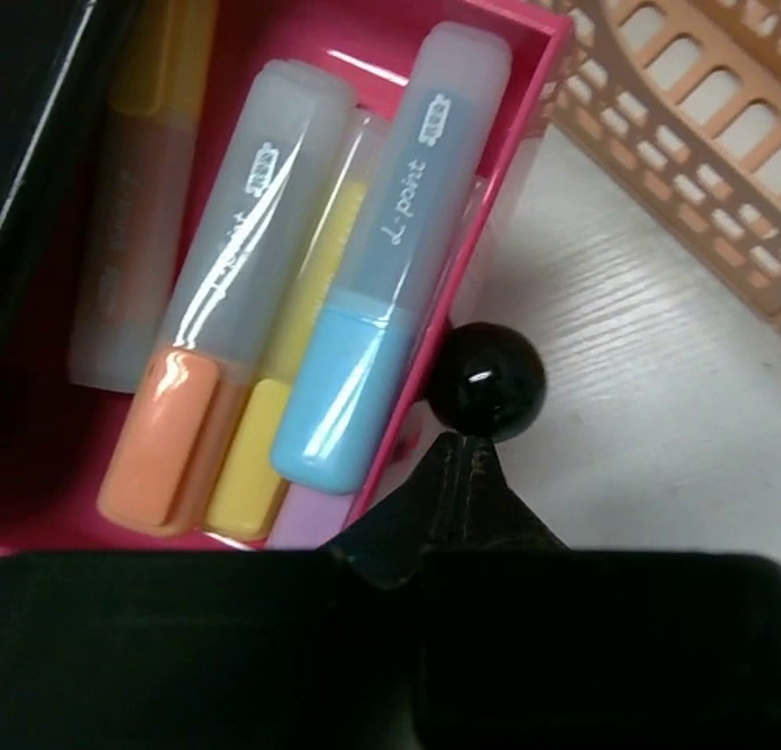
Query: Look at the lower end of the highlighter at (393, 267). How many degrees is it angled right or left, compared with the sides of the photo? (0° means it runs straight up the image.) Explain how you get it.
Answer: Ends: lower (312, 488); upper (481, 29)
Result: left by 20 degrees
